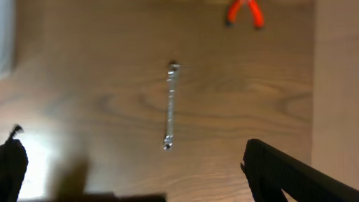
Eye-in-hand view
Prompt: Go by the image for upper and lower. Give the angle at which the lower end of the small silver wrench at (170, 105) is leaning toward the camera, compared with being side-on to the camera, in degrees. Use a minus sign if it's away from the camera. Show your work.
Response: Ends: lower (168, 150); upper (173, 62)
Axis, upper to lower (right, down, forward): x=-0.06, y=0.99, z=0.10
Result: -7

